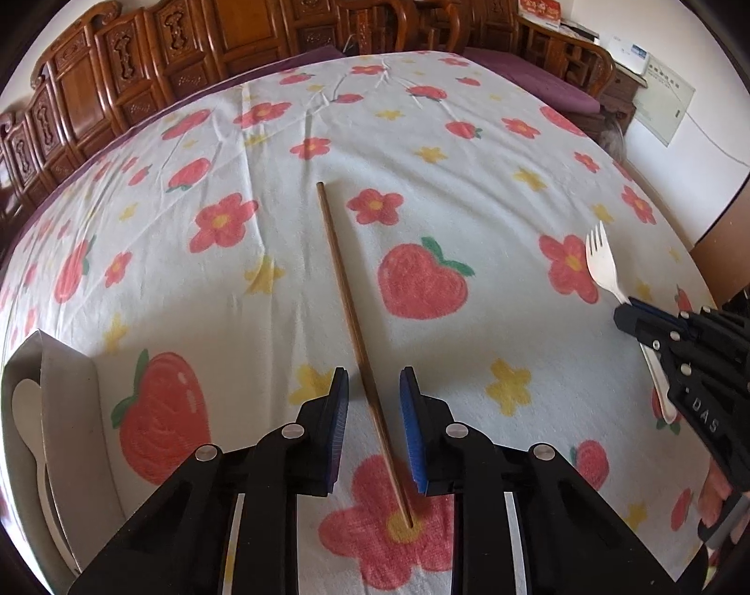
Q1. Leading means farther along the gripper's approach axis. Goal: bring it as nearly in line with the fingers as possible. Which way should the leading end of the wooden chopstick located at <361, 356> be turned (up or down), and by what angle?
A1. Turn it down by 48 degrees.

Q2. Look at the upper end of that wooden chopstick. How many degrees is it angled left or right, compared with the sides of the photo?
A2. Left by 15 degrees.

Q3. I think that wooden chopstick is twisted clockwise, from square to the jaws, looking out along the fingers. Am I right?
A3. Nope.

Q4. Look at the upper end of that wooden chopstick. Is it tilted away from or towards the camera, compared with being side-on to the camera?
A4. Away from the camera.

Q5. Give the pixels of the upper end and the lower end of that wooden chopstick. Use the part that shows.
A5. <319, 181> and <410, 528>

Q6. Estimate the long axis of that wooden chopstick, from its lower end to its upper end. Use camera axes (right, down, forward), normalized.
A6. x=-0.26, y=-0.86, z=0.45

